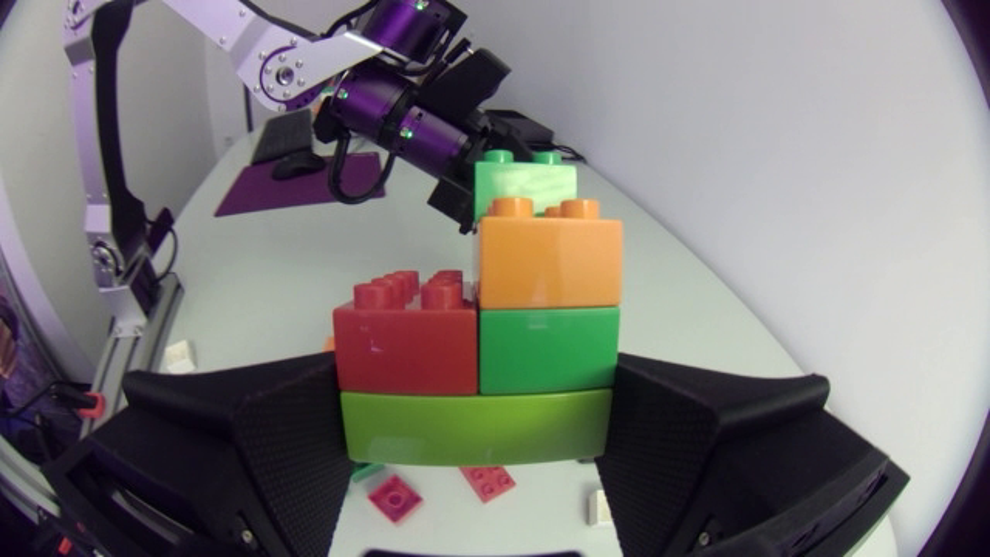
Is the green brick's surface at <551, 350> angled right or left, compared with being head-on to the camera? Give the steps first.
Normal (right, down, forward): [0.11, 0.08, -0.99]
Result: Right.

